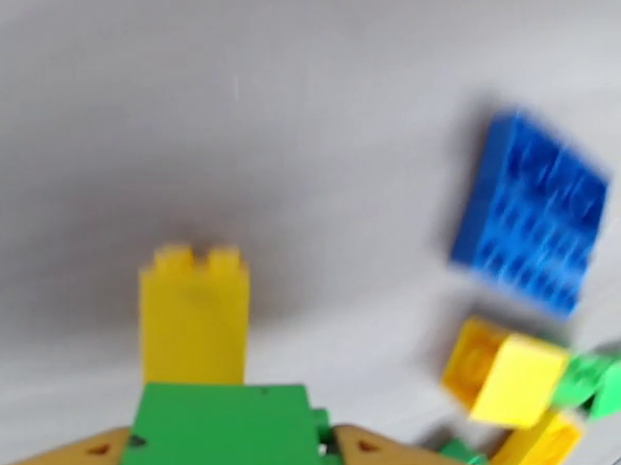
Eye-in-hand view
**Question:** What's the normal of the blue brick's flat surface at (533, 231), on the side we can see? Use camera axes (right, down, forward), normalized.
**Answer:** (0.18, 0.04, -0.98)

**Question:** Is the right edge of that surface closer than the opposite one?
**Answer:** no

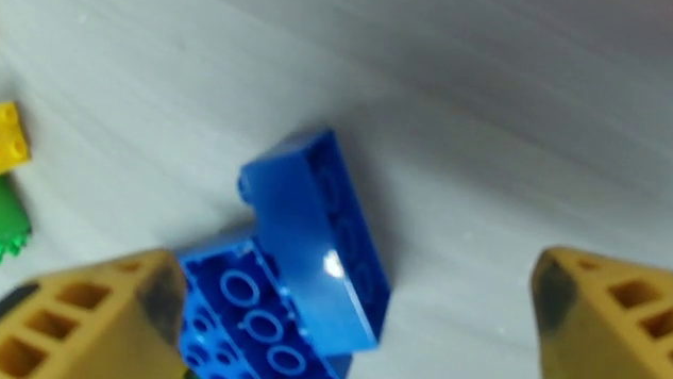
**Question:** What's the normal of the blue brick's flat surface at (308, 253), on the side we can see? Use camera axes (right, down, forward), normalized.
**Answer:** (-0.23, 0.32, -0.92)

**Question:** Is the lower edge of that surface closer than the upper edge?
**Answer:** no

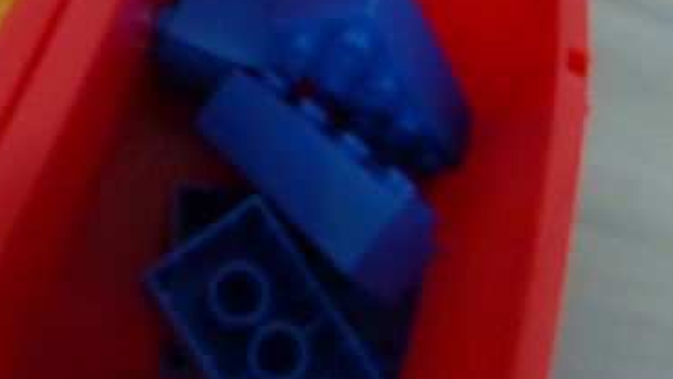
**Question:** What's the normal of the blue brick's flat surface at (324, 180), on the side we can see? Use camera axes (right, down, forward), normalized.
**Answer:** (-0.35, -0.40, -0.85)

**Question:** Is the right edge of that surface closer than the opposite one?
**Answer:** yes

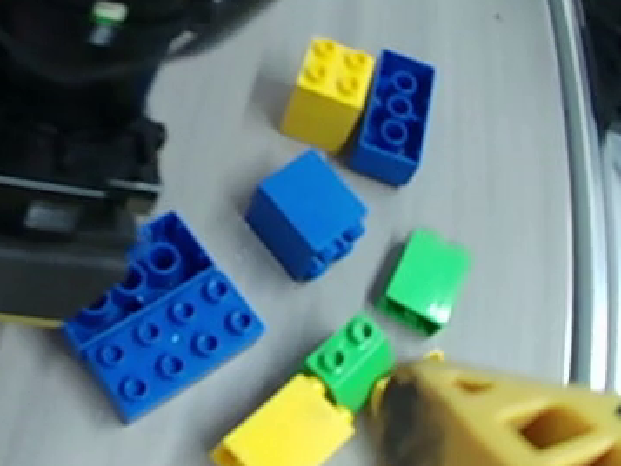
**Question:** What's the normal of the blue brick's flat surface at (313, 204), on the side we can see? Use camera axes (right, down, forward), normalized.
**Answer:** (0.24, -0.43, -0.87)

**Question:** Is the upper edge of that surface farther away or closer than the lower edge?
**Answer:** farther away

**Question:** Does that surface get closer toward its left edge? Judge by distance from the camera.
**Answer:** yes

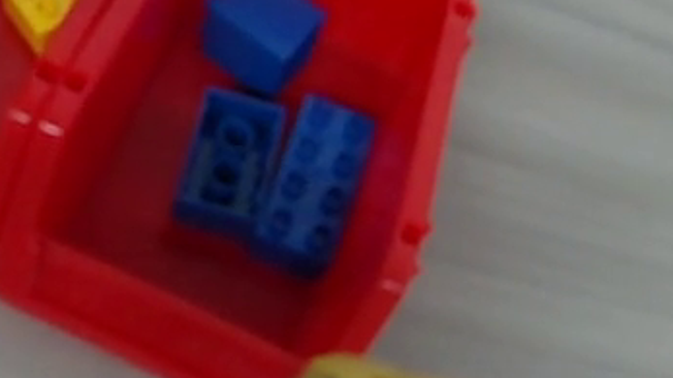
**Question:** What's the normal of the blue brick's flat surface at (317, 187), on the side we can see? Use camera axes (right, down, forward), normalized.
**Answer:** (0.34, -0.35, -0.87)

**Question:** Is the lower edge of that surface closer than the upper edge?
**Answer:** yes

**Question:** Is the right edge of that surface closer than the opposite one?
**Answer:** no

